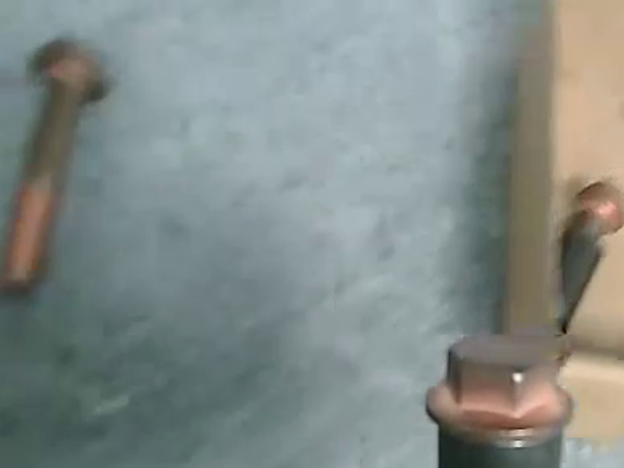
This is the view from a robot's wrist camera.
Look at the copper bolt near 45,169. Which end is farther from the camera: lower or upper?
Upper
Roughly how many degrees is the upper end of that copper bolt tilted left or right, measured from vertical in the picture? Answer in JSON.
{"direction": "right", "degrees": 16}
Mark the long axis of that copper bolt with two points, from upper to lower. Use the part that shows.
81,45 and 11,290
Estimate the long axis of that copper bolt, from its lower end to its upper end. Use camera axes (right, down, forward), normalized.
x=0.14, y=-0.86, z=0.49
